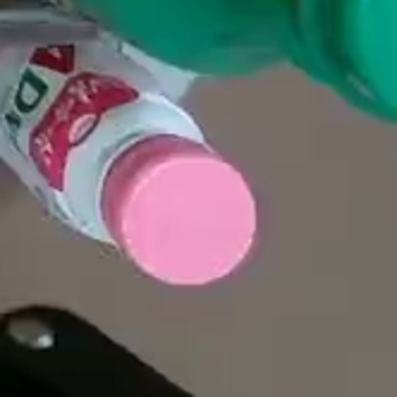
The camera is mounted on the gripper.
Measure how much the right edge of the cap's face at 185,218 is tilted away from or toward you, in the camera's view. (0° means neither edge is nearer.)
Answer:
21° away from me
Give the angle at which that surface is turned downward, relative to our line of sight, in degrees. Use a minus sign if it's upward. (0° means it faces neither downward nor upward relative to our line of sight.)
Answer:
19
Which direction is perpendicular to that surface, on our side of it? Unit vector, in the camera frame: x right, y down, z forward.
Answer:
x=0.36, y=0.28, z=-0.89
